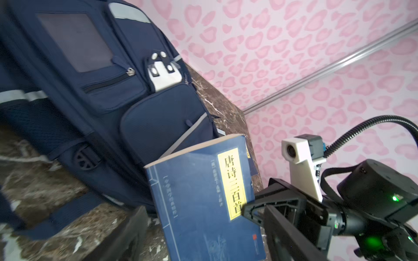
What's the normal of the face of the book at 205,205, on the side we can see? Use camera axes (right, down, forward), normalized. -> [0.32, 0.06, -0.95]
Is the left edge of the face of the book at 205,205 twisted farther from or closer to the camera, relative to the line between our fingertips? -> closer
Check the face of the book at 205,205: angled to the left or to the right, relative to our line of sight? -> right
